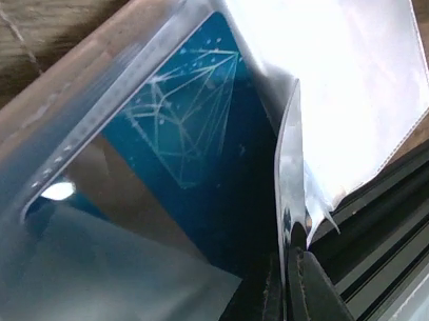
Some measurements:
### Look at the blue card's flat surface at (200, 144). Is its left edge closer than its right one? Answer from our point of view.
yes

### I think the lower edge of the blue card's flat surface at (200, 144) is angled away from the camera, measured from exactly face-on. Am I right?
yes

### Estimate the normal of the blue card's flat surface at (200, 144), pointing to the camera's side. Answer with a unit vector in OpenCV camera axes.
x=0.62, y=0.31, z=-0.72

